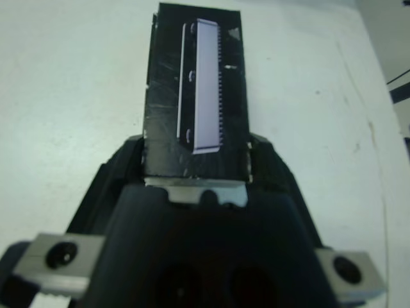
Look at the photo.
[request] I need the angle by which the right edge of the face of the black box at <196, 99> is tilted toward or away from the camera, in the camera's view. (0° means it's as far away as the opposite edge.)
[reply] Away from the camera by 4°
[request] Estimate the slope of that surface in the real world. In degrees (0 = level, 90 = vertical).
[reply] 5°
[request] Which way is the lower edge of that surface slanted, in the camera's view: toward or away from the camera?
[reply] Toward the camera
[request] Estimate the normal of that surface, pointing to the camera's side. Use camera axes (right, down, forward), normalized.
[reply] [0.10, -0.31, -0.94]
